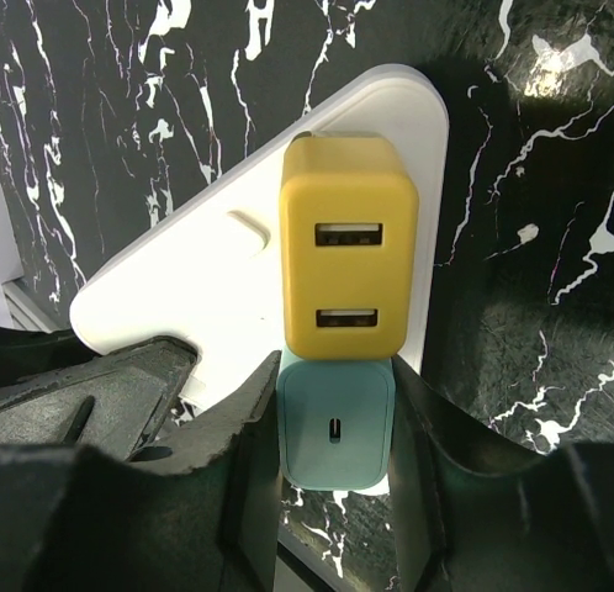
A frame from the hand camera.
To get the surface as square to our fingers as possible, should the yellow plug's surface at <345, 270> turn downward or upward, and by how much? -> turn it down by 22 deg
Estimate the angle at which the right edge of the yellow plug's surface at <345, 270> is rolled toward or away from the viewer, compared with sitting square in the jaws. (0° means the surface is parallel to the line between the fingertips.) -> away by 2 deg
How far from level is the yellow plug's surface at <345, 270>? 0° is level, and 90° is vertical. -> 40 deg
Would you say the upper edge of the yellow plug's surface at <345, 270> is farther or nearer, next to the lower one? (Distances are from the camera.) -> nearer
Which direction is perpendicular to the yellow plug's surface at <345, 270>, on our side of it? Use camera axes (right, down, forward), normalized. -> x=-0.02, y=0.45, z=-0.89
